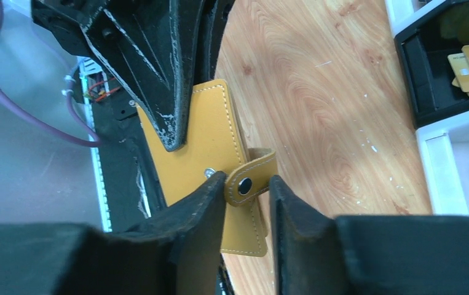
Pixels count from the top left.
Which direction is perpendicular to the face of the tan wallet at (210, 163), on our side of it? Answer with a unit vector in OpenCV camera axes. [-0.53, 0.25, -0.81]
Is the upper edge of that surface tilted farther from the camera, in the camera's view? no
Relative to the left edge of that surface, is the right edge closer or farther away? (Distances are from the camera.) closer
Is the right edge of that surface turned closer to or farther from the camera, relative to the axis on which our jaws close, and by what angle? 26 degrees closer
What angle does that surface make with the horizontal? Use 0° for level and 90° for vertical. 37 degrees
